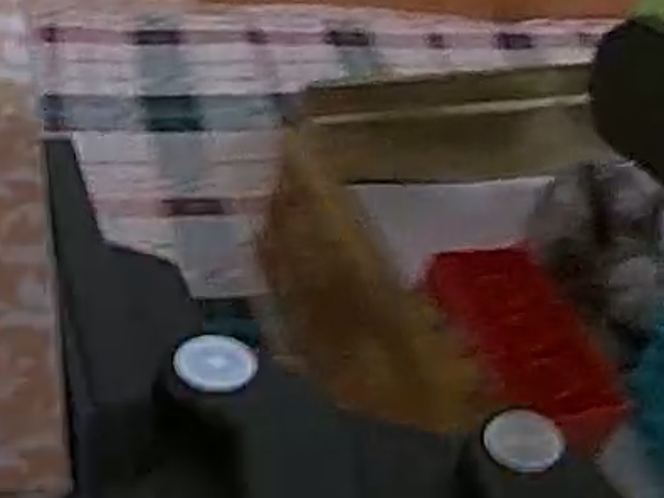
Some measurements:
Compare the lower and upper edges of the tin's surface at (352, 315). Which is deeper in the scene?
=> lower
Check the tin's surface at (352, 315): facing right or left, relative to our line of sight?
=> left
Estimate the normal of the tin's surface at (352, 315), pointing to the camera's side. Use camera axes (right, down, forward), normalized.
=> x=-0.91, y=0.07, z=-0.41
